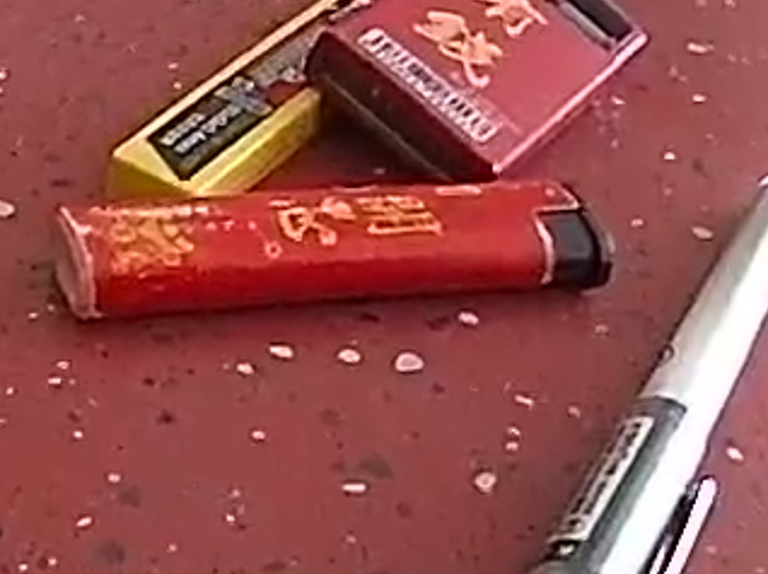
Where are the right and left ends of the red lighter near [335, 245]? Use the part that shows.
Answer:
[611, 233] and [59, 267]
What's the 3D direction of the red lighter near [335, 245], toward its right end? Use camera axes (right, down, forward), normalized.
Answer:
(0.91, -0.07, 0.40)
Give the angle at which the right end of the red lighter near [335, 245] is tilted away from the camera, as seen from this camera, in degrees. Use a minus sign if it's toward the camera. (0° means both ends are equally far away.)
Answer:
23
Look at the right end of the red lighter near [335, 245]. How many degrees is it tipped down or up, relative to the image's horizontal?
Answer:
Up by 3 degrees.
